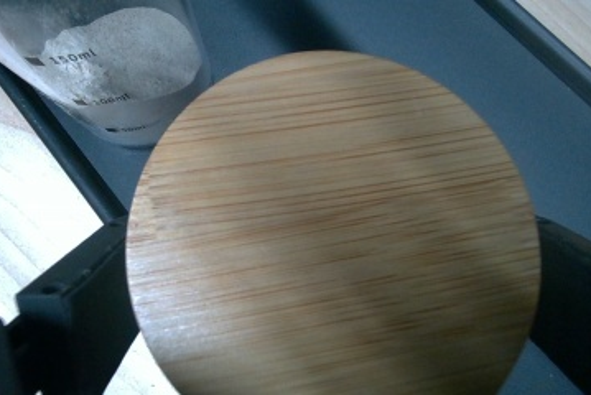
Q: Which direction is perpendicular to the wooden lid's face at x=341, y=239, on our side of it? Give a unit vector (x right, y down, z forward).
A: [0.05, -0.19, -0.98]
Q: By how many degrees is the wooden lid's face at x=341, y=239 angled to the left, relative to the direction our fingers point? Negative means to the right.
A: -1
